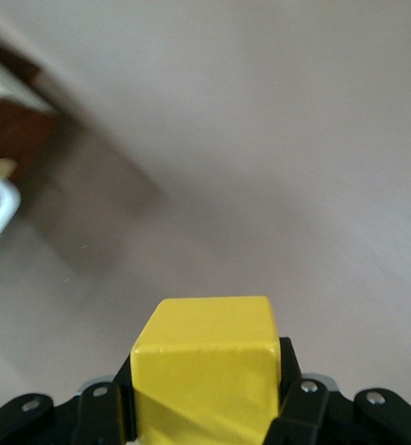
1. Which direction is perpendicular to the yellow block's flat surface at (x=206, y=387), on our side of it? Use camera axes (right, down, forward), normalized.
[-0.11, 0.11, -0.99]
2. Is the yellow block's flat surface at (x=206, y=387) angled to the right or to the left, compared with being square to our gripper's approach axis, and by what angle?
left by 2 degrees
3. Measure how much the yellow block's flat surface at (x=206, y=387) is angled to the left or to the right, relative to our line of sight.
left by 6 degrees
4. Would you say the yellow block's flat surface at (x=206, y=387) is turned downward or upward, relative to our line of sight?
down
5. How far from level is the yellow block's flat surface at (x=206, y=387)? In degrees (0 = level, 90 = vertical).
12 degrees
